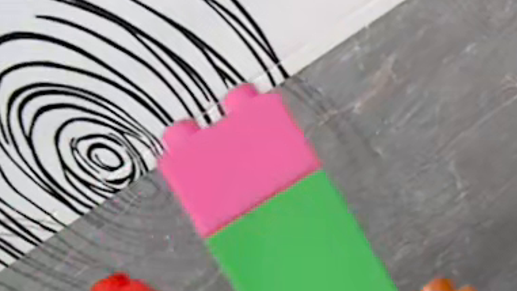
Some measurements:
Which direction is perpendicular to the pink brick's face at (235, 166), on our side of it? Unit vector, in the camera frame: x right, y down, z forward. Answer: (-0.21, -0.25, -0.94)
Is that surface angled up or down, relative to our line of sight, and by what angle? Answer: up by 14°
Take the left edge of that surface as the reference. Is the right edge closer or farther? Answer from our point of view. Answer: closer
